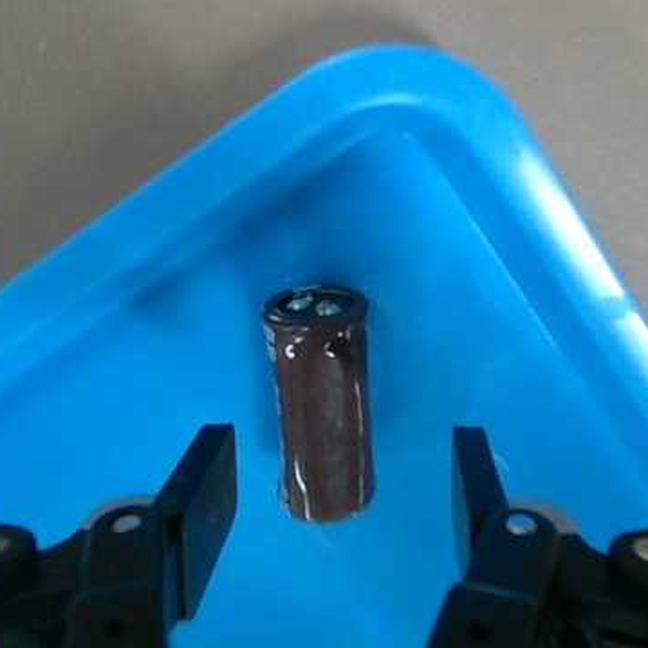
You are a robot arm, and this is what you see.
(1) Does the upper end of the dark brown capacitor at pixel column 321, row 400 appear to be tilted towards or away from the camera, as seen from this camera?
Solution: towards
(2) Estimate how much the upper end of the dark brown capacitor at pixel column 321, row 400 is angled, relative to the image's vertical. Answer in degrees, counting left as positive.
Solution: 4
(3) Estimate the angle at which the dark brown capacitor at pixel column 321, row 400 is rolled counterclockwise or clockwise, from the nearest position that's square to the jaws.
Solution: 1° counterclockwise
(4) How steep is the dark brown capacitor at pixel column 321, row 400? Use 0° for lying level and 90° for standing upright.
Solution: 1°
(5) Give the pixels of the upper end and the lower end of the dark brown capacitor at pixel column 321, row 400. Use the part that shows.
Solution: column 314, row 286 and column 329, row 522
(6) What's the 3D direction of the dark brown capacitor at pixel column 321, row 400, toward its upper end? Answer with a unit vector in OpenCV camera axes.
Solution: x=-0.06, y=-0.92, z=-0.39
